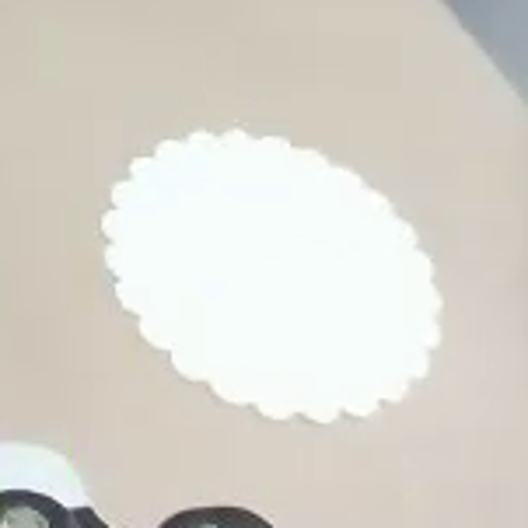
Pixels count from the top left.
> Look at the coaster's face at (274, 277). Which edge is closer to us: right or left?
The left edge
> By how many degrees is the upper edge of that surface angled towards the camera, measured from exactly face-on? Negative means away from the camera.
-45
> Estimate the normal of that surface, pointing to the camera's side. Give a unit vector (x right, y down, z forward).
[0.36, -0.67, -0.65]
